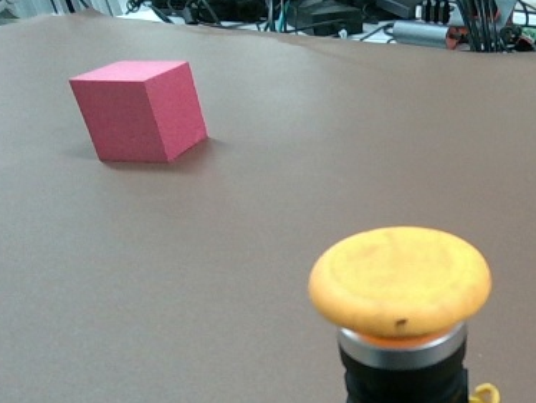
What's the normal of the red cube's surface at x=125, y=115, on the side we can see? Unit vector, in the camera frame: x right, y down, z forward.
(-0.41, 0.45, -0.80)
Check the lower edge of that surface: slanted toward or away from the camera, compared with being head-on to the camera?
Away
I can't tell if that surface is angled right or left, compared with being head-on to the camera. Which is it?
Left
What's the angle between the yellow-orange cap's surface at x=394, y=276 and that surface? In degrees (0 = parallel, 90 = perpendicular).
90 degrees
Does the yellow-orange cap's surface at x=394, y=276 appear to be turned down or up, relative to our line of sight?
Up
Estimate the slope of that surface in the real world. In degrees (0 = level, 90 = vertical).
1 degree
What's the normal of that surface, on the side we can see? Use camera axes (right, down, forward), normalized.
(-0.16, -0.89, -0.42)
